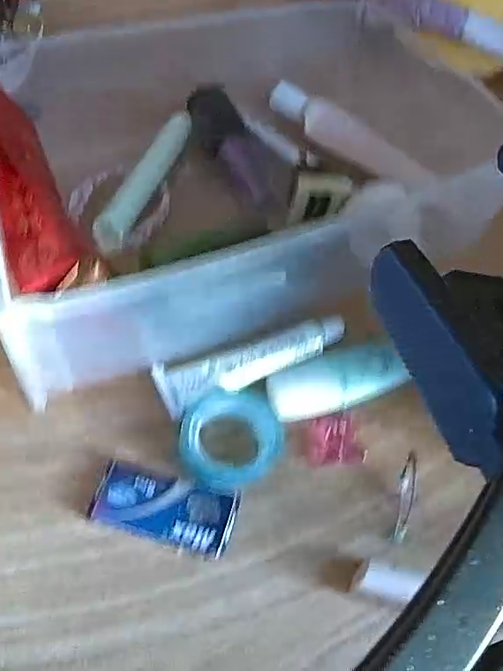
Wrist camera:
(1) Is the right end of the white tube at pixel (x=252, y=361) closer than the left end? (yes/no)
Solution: no
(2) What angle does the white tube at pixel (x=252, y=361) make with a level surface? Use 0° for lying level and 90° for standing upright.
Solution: 4°
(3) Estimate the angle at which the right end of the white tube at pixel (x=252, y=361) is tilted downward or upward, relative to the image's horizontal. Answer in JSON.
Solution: {"direction": "up", "degrees": 20}
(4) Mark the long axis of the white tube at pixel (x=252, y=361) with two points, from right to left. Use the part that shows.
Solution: (x=344, y=324) and (x=157, y=393)
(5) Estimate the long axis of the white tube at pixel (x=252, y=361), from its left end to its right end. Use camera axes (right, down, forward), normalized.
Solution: x=0.91, y=-0.32, z=0.27
